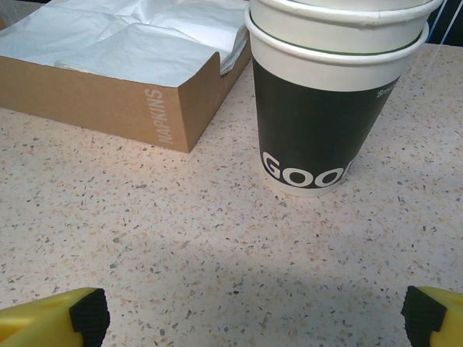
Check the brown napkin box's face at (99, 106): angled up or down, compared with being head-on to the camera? Down
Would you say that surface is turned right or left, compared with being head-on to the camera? Left
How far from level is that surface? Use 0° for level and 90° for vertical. 90°
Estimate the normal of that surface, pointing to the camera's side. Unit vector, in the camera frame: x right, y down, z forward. x=-0.33, y=0.70, z=-0.63
